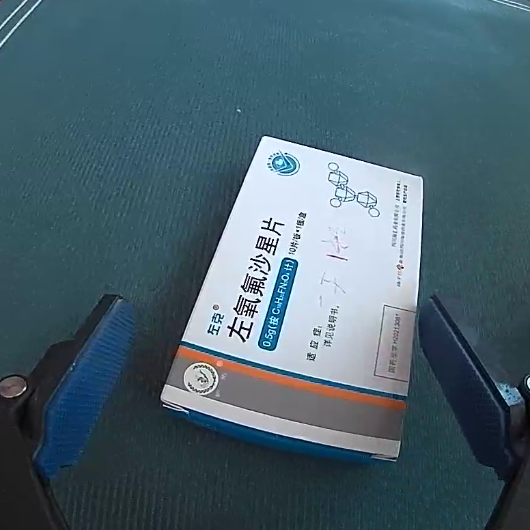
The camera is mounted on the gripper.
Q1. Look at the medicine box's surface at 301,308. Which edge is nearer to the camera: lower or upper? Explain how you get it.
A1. Normal (right, down, forward): (0.10, -0.47, -0.88)
Result: Lower

